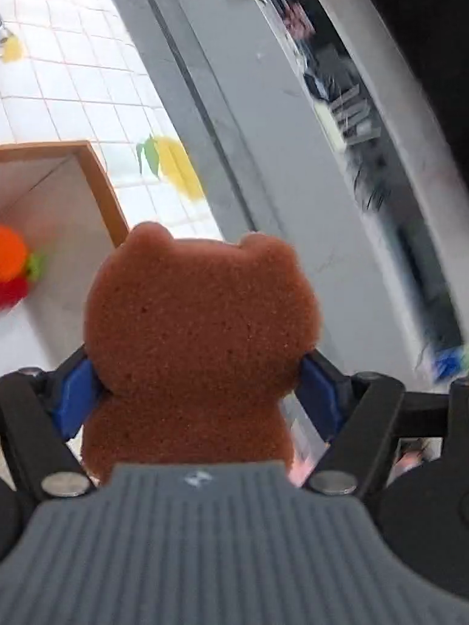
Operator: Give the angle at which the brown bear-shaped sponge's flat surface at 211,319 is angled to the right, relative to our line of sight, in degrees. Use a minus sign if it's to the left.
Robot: 7
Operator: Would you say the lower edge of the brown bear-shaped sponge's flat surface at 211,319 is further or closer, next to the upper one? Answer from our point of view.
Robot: further
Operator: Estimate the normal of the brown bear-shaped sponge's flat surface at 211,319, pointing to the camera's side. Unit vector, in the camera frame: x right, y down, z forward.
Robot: [0.18, 0.19, -0.97]
